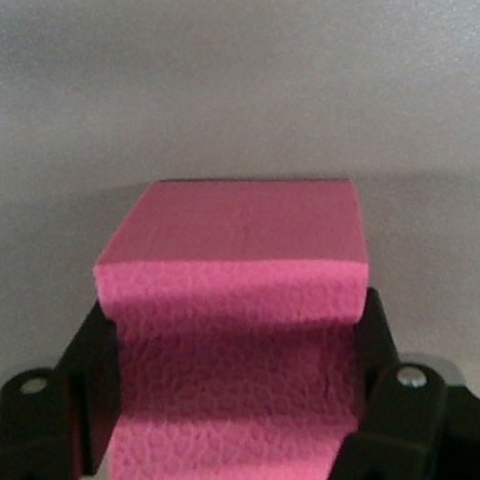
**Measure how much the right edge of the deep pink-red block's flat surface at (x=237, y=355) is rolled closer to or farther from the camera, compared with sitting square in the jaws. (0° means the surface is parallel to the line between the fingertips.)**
Closer to the camera by 1 degree.

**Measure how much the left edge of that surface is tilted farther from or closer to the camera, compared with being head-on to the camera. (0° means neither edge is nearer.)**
Farther from the camera by 5 degrees.

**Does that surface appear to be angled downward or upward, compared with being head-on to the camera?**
Downward.

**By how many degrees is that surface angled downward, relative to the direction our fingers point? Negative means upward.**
2

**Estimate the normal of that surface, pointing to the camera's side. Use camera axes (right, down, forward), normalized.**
(-0.07, 0.39, -0.92)

